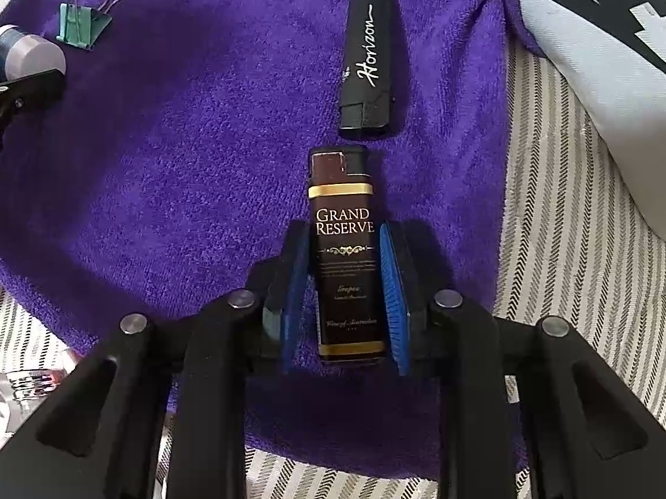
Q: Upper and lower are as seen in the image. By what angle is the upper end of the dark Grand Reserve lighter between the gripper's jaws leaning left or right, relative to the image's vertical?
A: 6° left
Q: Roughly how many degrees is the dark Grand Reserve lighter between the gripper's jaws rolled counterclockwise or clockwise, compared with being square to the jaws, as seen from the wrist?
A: 7° counterclockwise
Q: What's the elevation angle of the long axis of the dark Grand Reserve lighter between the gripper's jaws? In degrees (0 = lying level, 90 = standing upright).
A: 1°
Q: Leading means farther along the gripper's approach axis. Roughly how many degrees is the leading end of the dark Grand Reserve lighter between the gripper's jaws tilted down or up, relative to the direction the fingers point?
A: 50° up
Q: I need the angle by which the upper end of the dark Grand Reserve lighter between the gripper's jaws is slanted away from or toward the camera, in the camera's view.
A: 7° away
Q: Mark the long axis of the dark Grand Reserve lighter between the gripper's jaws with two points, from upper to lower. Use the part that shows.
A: 335,146 and 356,361
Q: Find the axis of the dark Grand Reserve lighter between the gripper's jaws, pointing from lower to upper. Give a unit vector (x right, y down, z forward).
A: x=-0.09, y=-0.99, z=0.13
